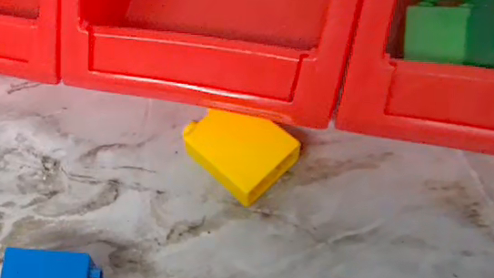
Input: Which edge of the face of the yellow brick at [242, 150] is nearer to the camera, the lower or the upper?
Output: lower
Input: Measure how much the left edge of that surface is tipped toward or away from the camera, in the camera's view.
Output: away by 2 deg
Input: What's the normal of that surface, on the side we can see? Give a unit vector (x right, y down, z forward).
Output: x=-0.03, y=-0.43, z=-0.90
